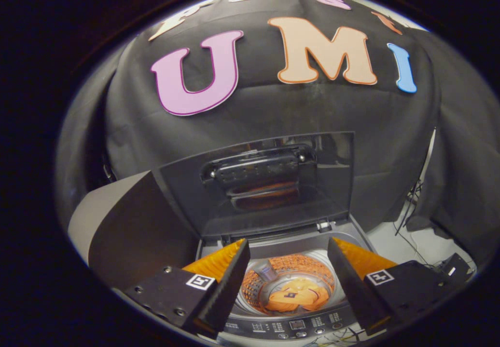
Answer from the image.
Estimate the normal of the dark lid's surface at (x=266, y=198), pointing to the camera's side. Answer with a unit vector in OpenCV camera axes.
[-0.02, 0.41, -0.91]

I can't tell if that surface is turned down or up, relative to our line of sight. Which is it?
Down

